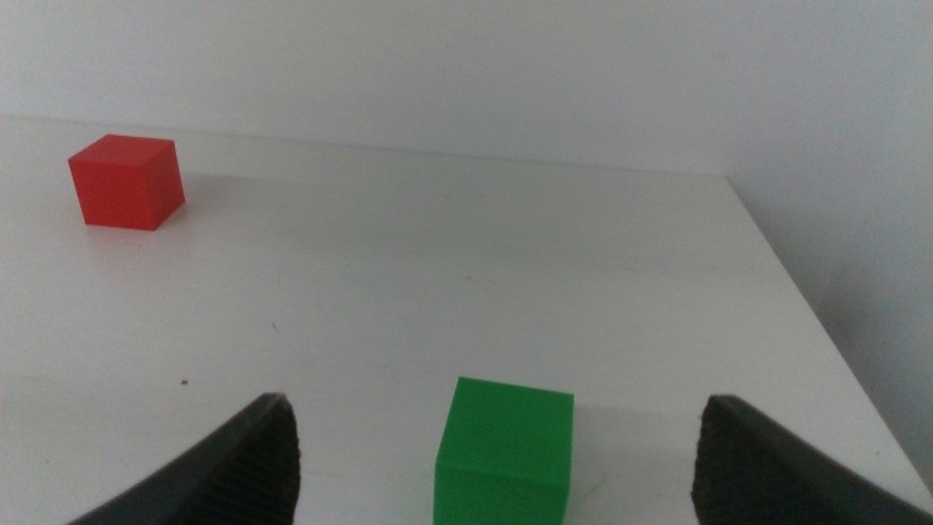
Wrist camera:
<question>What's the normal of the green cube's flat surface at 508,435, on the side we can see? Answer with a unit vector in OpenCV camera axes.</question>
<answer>[0.05, -0.86, -0.51]</answer>
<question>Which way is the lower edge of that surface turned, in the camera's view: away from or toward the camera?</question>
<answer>Toward.</answer>
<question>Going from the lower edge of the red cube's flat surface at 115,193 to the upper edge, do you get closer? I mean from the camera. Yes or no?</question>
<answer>Yes.</answer>
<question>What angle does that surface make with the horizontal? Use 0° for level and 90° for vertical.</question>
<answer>88 deg.</answer>
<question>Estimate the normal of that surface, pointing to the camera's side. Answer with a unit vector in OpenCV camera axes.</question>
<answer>[-0.06, 0.47, -0.88]</answer>
